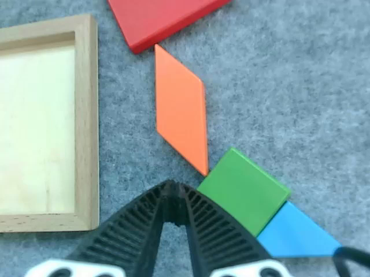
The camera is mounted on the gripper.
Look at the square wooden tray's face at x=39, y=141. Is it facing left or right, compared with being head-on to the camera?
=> left
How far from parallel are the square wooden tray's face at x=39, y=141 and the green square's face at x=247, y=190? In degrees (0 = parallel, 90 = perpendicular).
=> 4 degrees
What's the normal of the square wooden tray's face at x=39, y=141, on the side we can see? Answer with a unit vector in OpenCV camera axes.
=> [-0.16, -0.11, -0.98]
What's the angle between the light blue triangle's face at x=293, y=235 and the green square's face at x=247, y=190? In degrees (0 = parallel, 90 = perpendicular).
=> 4 degrees
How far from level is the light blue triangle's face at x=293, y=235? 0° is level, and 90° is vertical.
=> 2 degrees
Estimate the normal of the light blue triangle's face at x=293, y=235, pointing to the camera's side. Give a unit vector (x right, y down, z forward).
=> [-0.16, -0.10, -0.98]
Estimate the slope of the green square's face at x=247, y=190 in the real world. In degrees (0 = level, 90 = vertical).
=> 4 degrees
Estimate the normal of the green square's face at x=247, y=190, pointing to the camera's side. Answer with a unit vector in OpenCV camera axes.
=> [-0.23, -0.09, -0.97]
